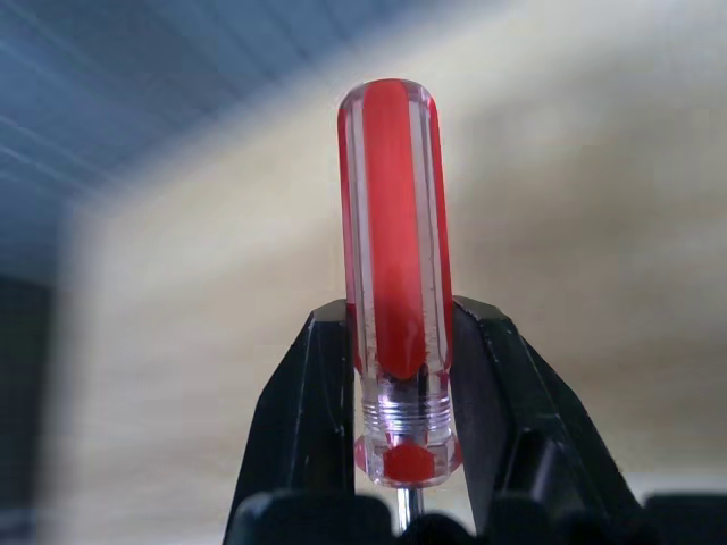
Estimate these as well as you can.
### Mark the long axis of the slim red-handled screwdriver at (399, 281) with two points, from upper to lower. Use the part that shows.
(385, 79) and (413, 487)

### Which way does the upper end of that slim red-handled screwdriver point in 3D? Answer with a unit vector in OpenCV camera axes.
(-0.07, -1.00, 0.01)

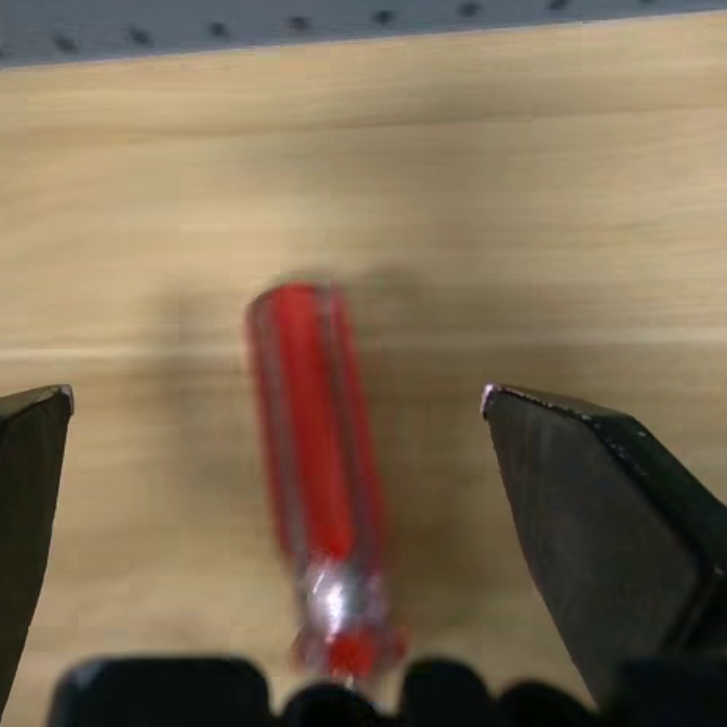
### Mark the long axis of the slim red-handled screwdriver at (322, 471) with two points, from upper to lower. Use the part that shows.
(294, 282) and (353, 684)

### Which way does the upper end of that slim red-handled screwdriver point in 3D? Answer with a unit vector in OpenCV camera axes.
(-0.16, -0.95, 0.26)

